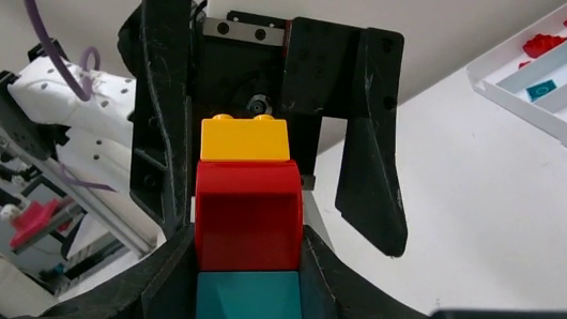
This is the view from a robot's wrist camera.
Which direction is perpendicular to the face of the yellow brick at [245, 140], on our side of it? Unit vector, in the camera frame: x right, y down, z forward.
[0.05, -0.75, -0.66]
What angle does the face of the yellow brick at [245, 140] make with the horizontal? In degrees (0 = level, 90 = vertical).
35°
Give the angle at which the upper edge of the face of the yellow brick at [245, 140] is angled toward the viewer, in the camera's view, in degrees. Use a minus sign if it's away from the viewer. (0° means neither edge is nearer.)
-51
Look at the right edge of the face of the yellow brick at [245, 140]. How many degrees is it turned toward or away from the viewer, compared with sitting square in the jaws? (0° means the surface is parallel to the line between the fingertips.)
2° away
